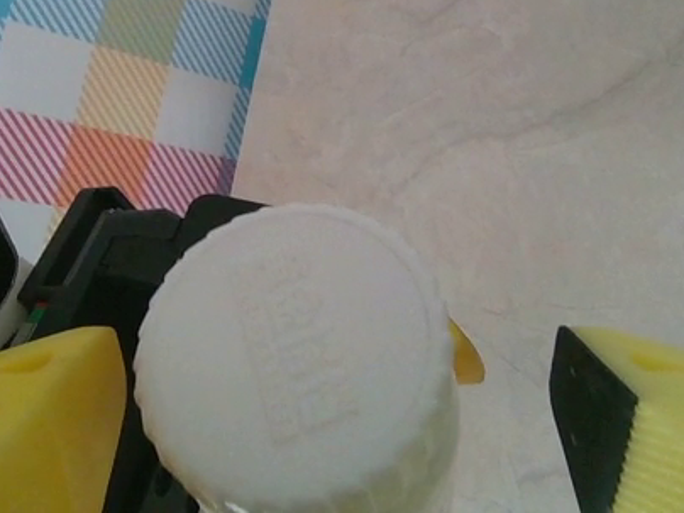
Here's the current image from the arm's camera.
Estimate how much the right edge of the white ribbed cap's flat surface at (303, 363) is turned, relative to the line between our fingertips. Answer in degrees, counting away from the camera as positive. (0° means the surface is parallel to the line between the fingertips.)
-7
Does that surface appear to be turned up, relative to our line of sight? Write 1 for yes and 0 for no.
1
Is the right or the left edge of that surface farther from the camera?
left
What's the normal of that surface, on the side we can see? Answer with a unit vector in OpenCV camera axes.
(-0.11, -0.48, -0.87)
